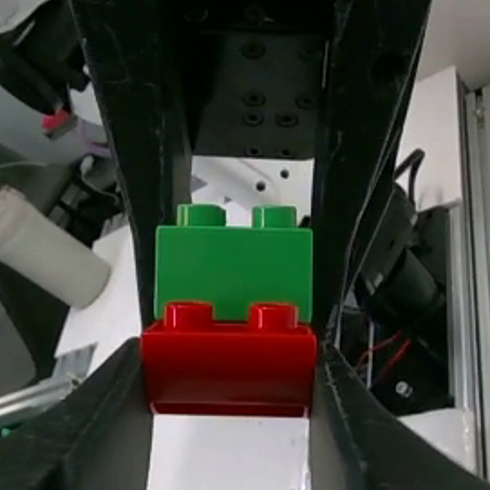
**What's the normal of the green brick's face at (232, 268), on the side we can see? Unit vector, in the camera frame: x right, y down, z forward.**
[0.02, -0.04, -1.00]

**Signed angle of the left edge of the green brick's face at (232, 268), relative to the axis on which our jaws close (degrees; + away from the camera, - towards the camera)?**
-3

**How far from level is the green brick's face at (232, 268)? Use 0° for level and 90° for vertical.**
57 degrees

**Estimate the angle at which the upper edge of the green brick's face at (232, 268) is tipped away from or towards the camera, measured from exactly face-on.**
0 degrees

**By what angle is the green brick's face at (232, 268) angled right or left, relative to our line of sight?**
0 degrees

